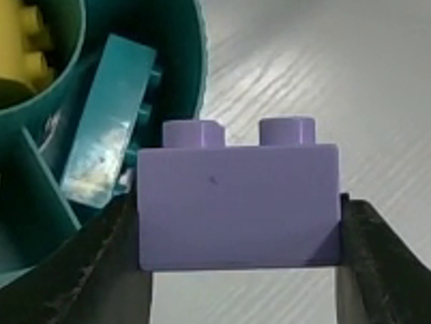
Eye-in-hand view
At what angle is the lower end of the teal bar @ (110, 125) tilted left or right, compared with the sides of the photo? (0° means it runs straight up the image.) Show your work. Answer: Ends: lower (79, 208); upper (141, 44)
Result: 21° left
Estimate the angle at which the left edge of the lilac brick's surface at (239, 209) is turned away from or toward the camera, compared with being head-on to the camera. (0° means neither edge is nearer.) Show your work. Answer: Normal (right, down, forward): x=-0.08, y=0.02, z=-1.00
Result: 3° away from the camera
